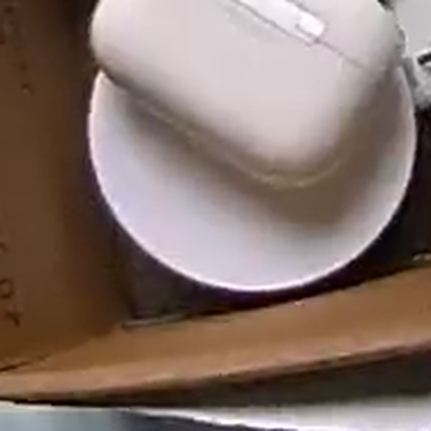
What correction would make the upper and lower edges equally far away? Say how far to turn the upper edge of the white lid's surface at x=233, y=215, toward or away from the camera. Turn it away from the camera by 6°.
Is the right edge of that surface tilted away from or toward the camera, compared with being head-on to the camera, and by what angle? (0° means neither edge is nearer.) Toward the camera by 5°.
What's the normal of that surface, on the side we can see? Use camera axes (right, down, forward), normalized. x=-0.10, y=0.11, z=-0.99
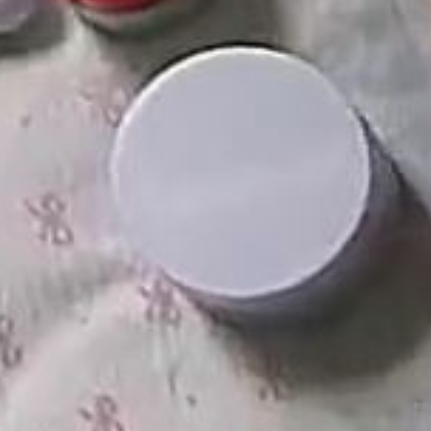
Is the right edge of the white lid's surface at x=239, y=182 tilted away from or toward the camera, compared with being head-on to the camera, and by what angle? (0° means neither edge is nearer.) Toward the camera by 15°.
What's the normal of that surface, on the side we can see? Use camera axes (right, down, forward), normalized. x=-0.27, y=-0.19, z=-0.94
